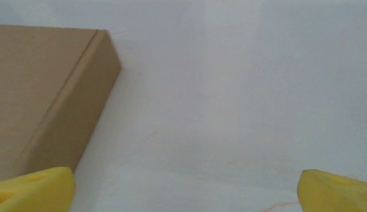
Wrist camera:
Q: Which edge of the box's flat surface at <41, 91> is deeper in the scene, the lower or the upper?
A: The upper edge
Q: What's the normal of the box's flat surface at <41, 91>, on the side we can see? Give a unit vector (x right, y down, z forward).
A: x=-0.07, y=-0.54, z=-0.84
